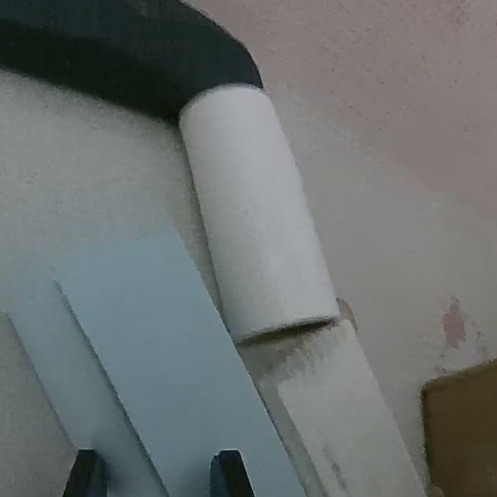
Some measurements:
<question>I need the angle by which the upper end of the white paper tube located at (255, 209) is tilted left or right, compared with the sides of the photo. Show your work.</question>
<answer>Ends: upper (224, 84); lower (282, 335)
Result: 13° left.</answer>
